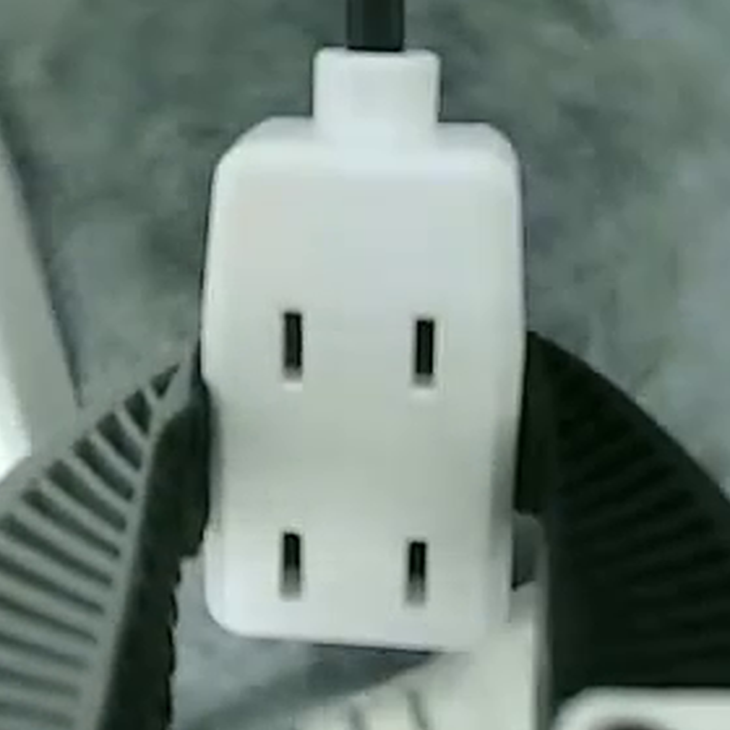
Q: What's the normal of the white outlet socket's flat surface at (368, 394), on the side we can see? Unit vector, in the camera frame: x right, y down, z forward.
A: (-0.07, 0.31, -0.95)
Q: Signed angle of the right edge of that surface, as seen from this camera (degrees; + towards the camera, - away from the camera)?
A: 4
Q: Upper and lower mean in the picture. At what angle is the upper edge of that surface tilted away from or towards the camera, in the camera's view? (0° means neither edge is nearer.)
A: 20° towards the camera
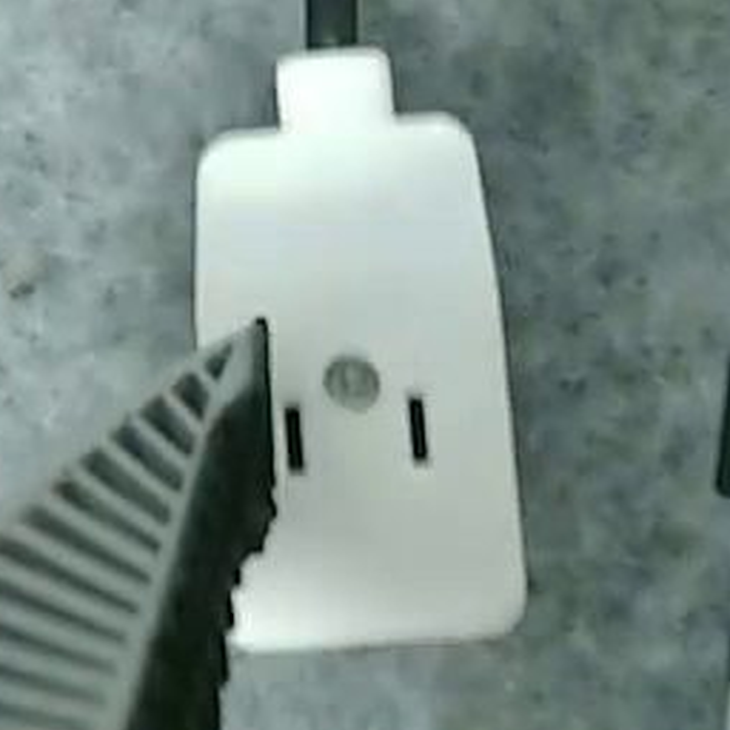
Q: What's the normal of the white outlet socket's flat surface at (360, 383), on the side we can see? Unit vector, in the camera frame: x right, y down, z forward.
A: (-0.01, 0.05, -1.00)
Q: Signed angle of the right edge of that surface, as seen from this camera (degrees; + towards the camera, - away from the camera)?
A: 0
